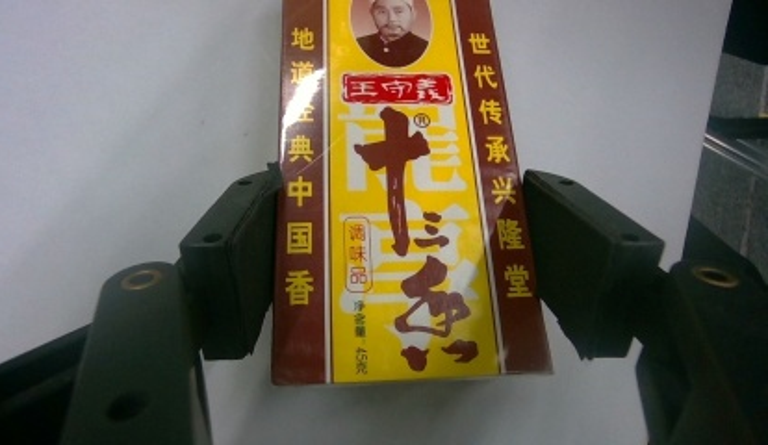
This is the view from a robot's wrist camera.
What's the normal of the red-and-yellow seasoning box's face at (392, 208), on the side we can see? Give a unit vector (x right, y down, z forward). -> x=0.11, y=-0.31, z=-0.94
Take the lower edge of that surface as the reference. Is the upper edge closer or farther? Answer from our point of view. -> farther
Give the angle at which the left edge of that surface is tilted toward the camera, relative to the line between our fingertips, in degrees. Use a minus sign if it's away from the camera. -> 5
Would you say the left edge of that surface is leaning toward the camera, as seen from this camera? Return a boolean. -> true
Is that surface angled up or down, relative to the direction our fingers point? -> up
